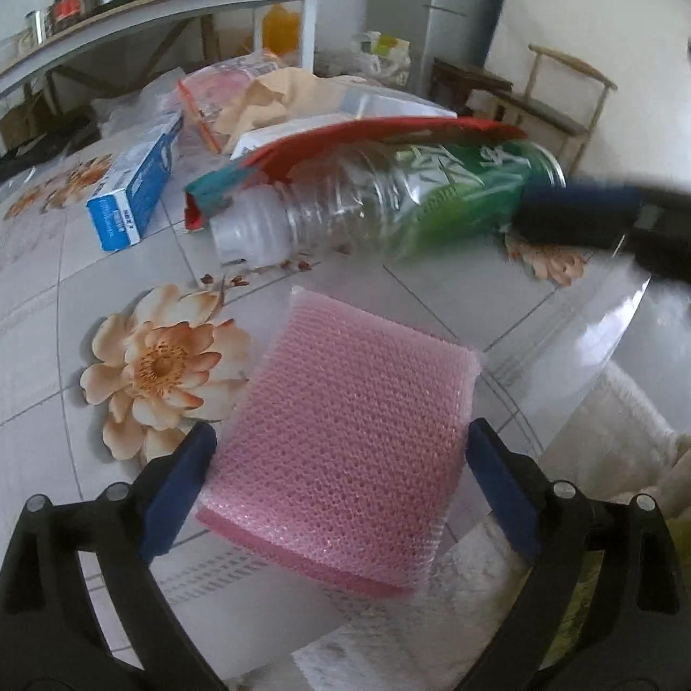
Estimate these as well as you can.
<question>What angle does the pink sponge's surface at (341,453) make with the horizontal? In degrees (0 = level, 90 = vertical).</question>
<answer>4°.</answer>
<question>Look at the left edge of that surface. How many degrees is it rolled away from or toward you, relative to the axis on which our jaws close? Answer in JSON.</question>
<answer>{"direction": "toward", "degrees": 3}</answer>
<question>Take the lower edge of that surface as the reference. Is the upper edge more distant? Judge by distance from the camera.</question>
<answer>Yes.</answer>
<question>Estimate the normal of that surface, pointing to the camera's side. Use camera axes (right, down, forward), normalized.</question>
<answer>[0.08, -0.48, -0.87]</answer>
